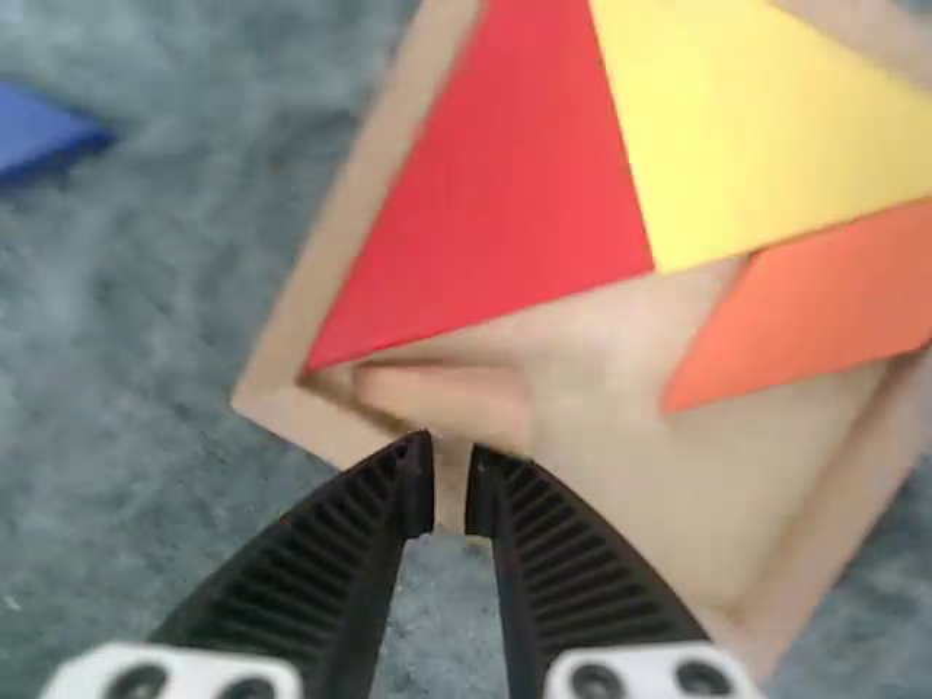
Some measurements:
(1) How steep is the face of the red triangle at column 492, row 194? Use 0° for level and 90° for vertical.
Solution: 1°.
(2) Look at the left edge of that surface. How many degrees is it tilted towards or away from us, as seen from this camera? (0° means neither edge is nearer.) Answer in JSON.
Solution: {"direction": "away", "degrees": 2}
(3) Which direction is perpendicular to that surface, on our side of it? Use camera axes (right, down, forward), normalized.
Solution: x=-0.08, y=0.13, z=-0.99
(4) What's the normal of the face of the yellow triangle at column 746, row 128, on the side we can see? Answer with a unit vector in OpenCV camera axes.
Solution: x=-0.04, y=0.13, z=-0.99
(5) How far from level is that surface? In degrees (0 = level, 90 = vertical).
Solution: 2°.
